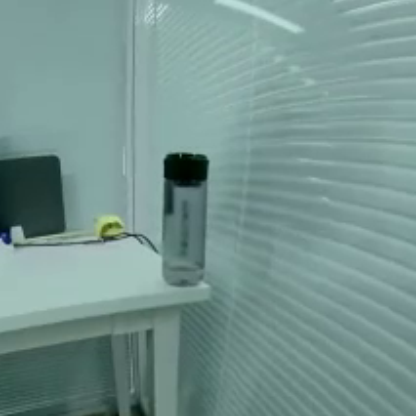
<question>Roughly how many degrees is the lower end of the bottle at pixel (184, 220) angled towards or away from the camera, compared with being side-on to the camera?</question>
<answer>away by 8°</answer>
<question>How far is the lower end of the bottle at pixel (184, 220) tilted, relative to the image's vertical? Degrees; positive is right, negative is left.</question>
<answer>-1</answer>
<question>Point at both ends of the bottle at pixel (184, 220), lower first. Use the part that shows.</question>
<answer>(183, 284) and (185, 153)</answer>
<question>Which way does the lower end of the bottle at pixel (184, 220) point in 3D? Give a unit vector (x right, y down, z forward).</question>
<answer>(-0.05, 1.00, 0.09)</answer>
